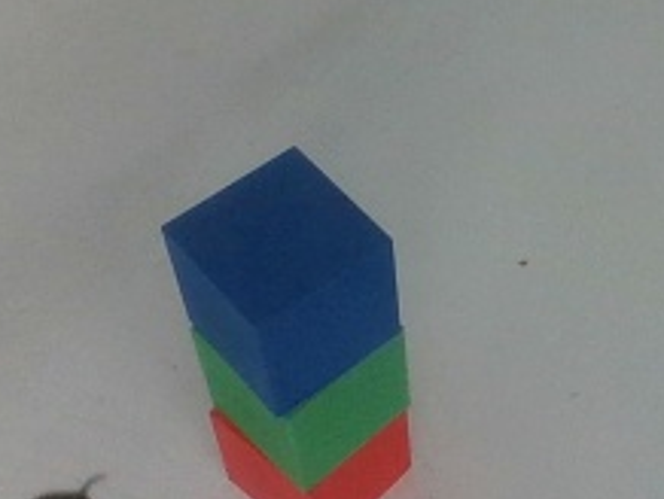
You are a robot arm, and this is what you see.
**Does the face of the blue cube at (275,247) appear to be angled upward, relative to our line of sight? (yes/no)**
yes

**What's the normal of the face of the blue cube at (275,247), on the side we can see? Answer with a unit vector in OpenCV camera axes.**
x=-0.10, y=-0.55, z=-0.83

